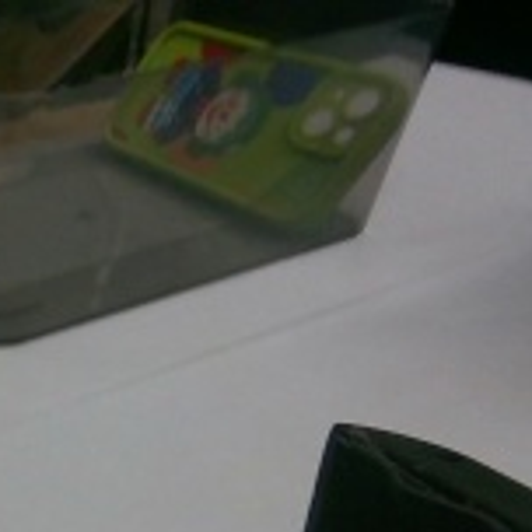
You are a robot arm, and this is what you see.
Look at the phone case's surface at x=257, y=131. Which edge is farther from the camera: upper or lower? Lower.
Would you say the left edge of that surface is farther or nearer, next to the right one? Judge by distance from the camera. Nearer.
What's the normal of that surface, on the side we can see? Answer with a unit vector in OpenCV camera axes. x=0.74, y=0.41, z=-0.53
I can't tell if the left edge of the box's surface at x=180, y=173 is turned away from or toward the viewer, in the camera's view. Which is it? Toward.
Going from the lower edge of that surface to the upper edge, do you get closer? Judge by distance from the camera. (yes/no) Yes.
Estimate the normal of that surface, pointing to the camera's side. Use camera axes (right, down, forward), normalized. x=0.73, y=0.43, z=-0.53
